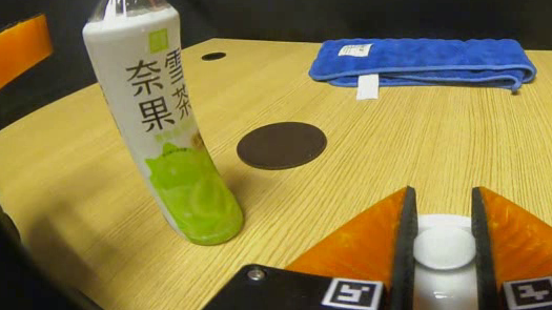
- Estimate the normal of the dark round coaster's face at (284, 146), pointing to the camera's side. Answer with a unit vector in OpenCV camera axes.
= (-0.19, -0.83, -0.53)
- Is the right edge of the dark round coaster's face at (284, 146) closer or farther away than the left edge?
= closer
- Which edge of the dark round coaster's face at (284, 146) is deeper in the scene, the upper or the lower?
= upper
